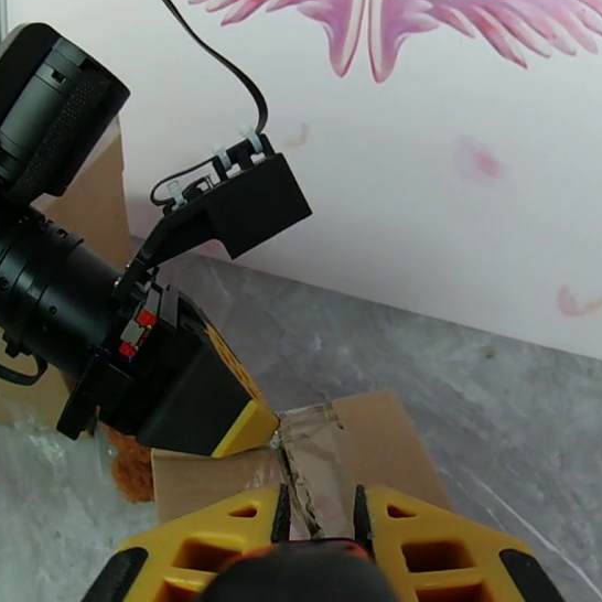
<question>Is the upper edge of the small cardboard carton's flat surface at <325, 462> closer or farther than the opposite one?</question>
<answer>Farther</answer>
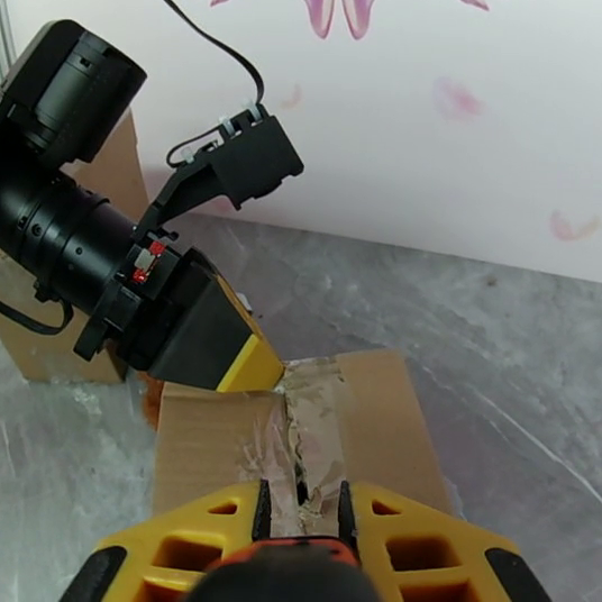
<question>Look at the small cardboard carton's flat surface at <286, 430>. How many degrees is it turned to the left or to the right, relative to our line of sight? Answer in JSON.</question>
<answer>{"direction": "left", "degrees": 7}</answer>
